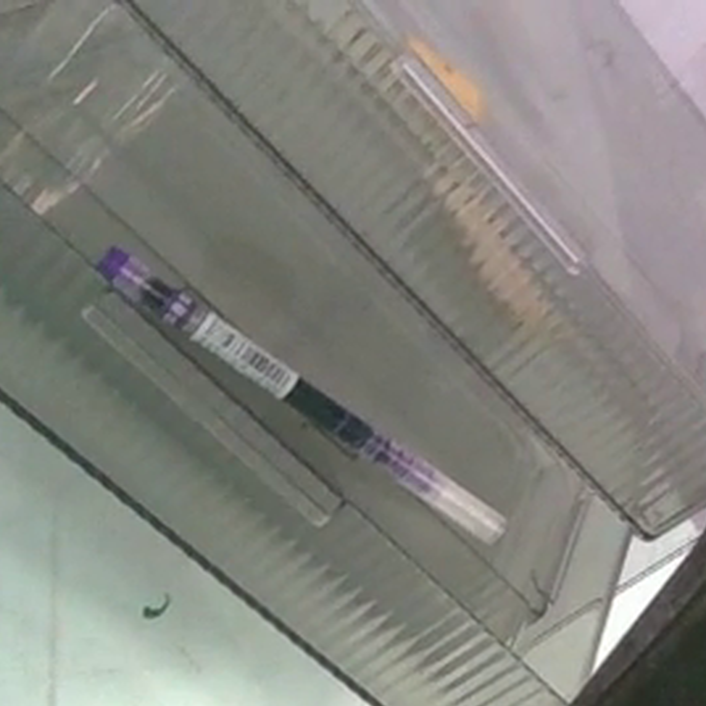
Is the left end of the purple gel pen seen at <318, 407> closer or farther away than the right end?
Closer.

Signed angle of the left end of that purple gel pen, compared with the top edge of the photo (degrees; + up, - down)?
35

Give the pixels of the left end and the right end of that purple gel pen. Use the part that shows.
<104, 257> and <501, 535>

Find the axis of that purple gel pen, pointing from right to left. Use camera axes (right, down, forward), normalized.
[-0.76, -0.58, -0.28]

